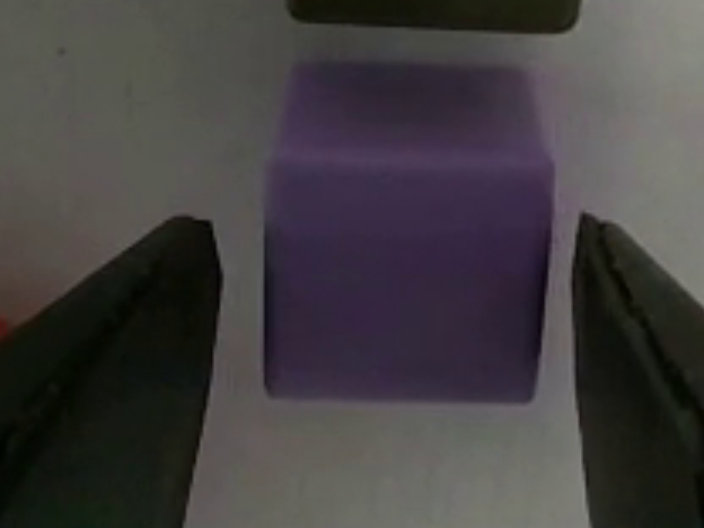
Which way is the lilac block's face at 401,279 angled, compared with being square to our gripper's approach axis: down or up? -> up
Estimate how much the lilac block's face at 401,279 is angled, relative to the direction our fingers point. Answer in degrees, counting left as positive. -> -4
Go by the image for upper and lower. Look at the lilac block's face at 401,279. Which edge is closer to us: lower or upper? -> upper
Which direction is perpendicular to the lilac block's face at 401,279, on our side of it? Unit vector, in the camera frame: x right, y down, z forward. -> (-0.01, 0.39, -0.92)
